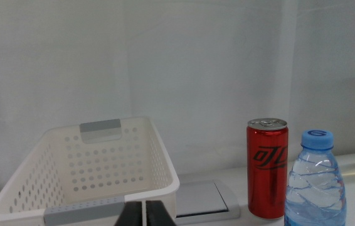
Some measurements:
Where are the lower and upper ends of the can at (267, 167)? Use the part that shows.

(267, 218) and (267, 118)

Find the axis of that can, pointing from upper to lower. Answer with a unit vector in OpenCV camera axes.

(0.10, 0.94, 0.33)

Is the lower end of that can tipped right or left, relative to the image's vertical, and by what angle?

0°

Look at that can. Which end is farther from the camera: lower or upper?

the lower end

